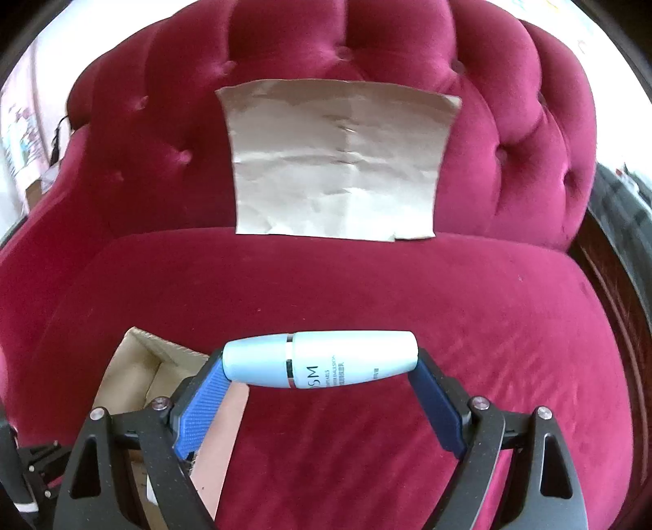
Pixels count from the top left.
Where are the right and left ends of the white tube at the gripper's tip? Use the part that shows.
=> 417,350 and 223,362
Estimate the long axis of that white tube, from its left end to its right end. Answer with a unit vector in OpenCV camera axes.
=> (1.00, -0.08, 0.00)
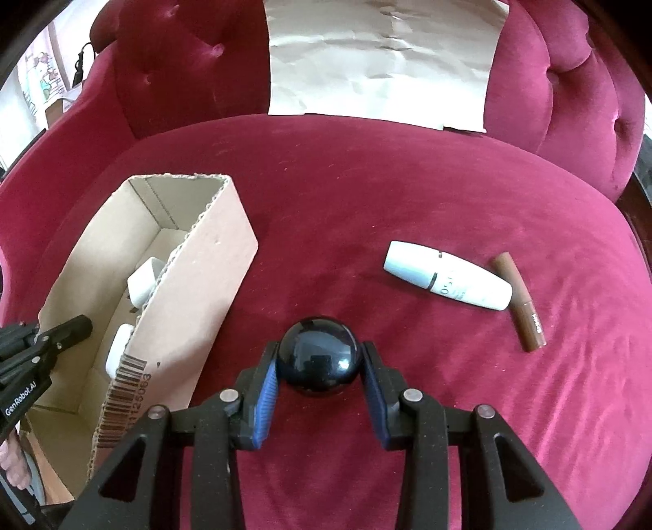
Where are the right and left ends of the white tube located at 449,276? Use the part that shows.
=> 509,300 and 386,255
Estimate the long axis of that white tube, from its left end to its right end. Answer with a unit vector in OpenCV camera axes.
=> (0.92, 0.30, -0.24)
